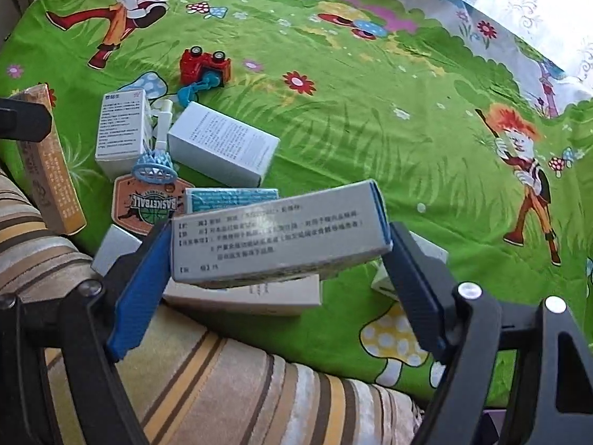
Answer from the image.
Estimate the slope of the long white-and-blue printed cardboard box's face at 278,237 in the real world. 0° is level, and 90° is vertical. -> 22°
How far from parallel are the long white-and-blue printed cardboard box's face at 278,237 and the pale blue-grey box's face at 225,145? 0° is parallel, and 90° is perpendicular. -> 24°
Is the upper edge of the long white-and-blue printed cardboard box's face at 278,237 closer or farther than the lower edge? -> Farther
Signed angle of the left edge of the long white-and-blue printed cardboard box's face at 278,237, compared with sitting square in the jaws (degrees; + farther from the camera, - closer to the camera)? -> 11
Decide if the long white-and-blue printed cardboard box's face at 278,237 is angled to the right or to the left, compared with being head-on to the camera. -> Left
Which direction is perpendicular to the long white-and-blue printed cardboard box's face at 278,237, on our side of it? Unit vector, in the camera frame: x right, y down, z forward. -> (-0.14, -0.28, -0.95)
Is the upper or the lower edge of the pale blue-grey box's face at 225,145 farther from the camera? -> Upper
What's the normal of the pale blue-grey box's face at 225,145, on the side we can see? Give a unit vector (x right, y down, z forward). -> (0.25, -0.38, -0.89)
